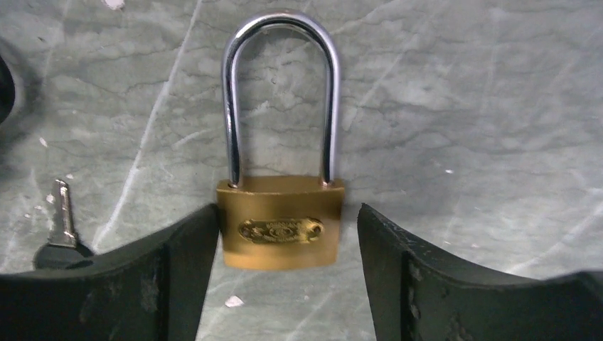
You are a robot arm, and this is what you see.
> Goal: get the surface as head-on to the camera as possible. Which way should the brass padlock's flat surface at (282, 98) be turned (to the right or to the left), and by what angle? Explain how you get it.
Normal (right, down, forward): x=0.08, y=0.45, z=-0.89
Result: Turn it left by 1°.
